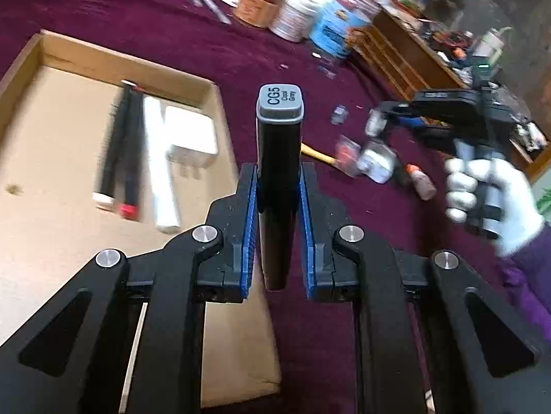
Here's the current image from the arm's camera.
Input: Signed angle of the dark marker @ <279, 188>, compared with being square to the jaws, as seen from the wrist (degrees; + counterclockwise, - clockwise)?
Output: 0
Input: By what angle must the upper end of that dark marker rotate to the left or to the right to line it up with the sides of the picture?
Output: turn it to the left by 2°
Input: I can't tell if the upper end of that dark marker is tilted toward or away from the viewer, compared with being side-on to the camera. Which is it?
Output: toward the viewer
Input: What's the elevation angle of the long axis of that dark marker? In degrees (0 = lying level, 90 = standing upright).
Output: 60°
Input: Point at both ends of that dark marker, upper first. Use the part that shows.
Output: <282, 84> and <275, 291>
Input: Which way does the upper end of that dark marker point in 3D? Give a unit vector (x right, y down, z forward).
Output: (0.02, -0.70, -0.72)
